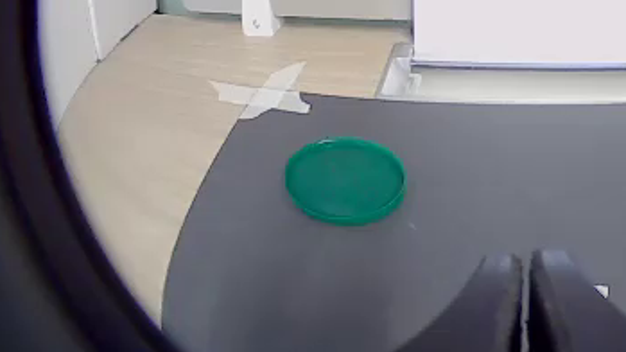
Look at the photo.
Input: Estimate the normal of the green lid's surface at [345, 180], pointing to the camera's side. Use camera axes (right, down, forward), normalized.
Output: [-0.19, -0.74, -0.64]
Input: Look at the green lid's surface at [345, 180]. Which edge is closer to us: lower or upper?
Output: the lower edge
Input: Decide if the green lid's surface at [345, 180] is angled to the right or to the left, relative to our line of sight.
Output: to the left
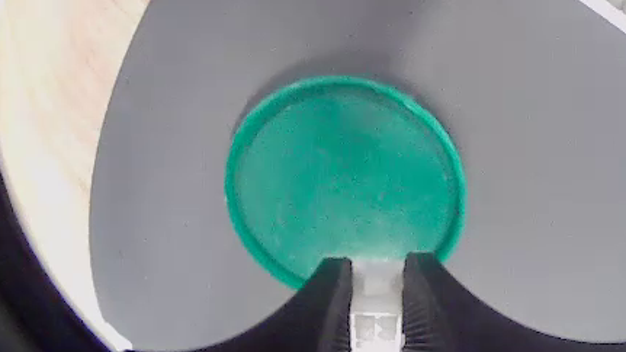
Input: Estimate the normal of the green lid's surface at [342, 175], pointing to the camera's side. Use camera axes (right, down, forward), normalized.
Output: [-0.17, 0.13, -0.98]
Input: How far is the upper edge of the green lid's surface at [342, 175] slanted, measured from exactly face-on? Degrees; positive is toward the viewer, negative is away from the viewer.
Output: 7
